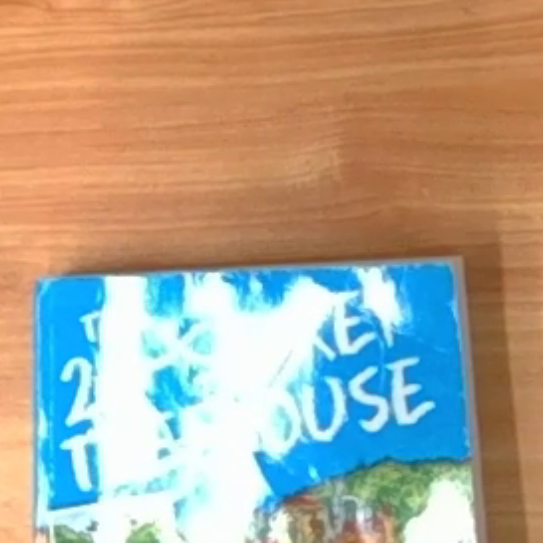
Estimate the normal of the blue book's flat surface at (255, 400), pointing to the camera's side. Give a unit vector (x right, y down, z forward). [-0.27, 0.05, -0.96]
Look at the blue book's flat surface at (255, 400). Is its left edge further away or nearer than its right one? further away
